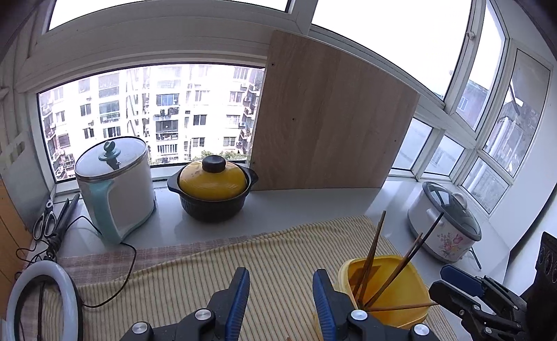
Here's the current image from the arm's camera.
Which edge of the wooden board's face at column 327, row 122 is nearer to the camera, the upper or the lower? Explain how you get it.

Normal (right, down, forward): [0.37, 0.48, -0.80]
Result: The upper edge.

